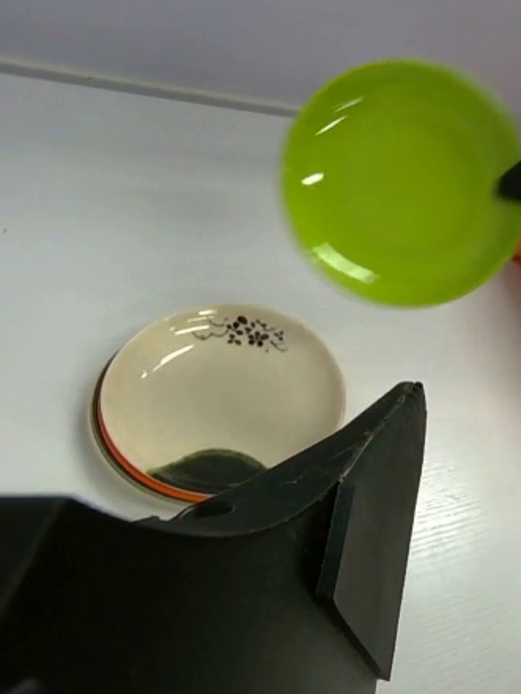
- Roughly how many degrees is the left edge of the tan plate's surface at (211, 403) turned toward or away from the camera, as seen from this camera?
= toward by 4 deg
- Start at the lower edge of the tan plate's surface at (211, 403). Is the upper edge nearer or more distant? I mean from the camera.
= more distant
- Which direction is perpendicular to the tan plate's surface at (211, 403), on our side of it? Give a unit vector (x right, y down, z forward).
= x=0.12, y=-0.58, z=-0.81
